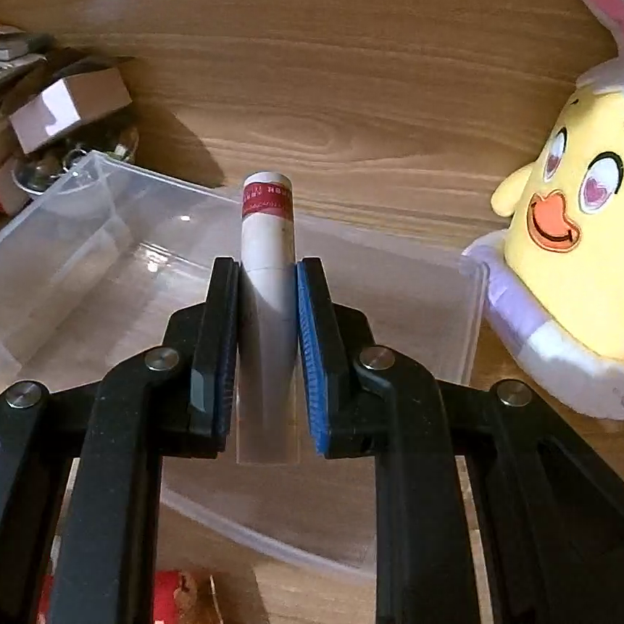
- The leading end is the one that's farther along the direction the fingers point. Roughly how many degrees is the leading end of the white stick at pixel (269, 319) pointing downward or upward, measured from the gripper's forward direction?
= up by 39 degrees
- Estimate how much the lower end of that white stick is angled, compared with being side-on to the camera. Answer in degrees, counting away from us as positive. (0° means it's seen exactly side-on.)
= -18
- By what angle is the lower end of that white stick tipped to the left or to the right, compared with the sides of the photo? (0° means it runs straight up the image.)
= right by 1 degree
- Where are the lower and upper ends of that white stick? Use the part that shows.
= (270, 463) and (267, 172)
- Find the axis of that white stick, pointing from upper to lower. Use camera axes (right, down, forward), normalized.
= x=0.05, y=0.96, z=-0.29
